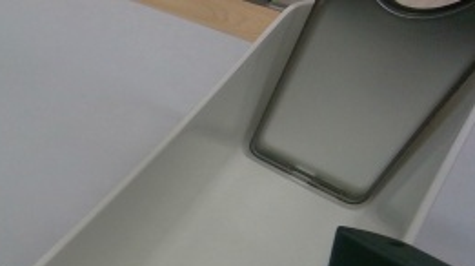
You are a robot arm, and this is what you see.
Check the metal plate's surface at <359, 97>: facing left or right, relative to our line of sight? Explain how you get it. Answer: Normal (right, down, forward): [-0.39, 0.35, -0.85]
Result: Left
